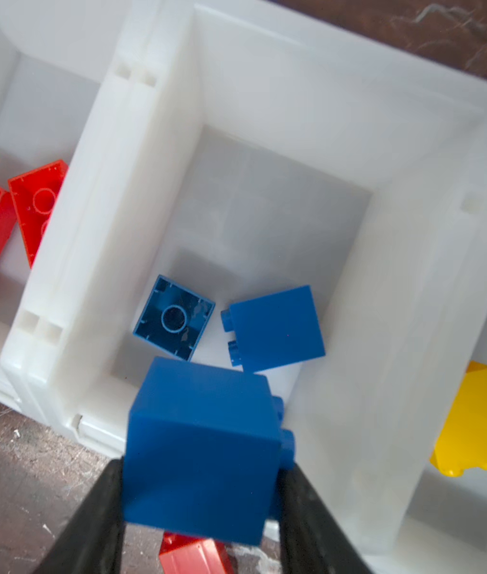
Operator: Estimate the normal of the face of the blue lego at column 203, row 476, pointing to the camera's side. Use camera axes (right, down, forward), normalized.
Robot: [0.08, 0.10, -0.99]
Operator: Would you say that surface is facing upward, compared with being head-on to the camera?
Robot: Nope
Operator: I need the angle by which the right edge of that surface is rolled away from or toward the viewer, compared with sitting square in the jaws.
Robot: 4 deg toward
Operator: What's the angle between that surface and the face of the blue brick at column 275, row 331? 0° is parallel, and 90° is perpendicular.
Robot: 7 deg
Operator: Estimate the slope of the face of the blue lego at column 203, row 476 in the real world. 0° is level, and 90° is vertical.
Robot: 6 deg
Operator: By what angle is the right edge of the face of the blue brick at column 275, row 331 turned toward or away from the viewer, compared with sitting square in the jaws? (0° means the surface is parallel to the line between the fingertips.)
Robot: 5 deg toward
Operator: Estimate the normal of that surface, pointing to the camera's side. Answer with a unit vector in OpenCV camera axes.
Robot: [0.07, -0.02, -1.00]
